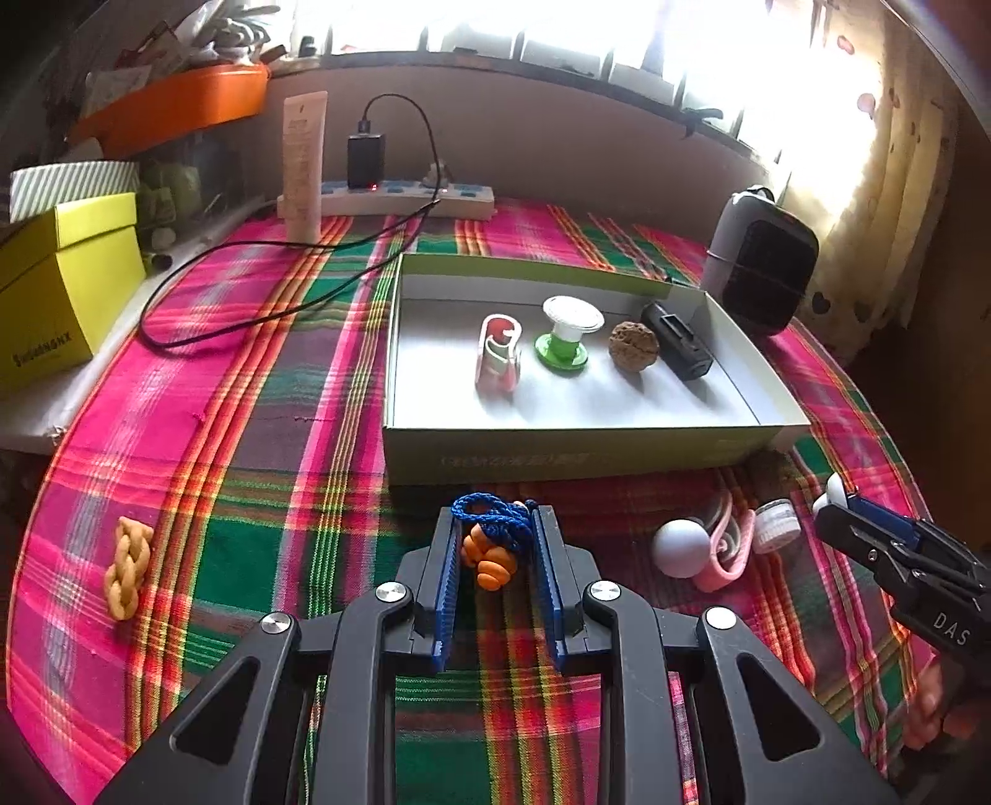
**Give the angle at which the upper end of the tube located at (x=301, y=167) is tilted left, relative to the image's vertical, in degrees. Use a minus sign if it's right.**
-2

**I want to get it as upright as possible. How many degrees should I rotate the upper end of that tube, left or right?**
turn it 3 degrees left

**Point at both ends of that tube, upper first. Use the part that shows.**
(x=307, y=92) and (x=301, y=244)

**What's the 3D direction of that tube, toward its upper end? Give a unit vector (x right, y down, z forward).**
[0.17, -0.76, -0.63]

